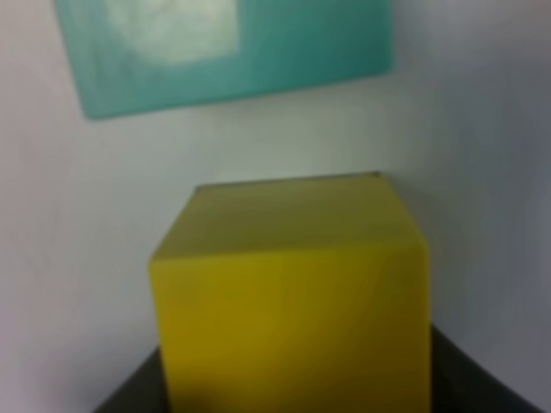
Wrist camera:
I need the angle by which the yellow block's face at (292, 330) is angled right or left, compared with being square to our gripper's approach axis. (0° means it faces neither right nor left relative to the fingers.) Left by 2°.
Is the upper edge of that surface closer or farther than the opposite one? Closer.
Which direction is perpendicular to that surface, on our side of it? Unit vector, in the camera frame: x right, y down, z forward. x=-0.01, y=0.30, z=-0.96
